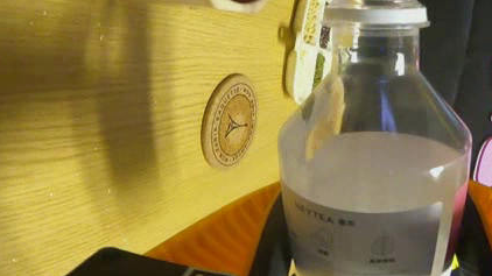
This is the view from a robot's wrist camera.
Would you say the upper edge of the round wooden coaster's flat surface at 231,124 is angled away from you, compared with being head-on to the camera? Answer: Nope
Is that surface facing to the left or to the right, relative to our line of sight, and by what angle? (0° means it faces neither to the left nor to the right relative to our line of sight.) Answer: 57° right
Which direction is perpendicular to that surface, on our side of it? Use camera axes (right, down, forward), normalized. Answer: x=0.85, y=0.15, z=-0.51
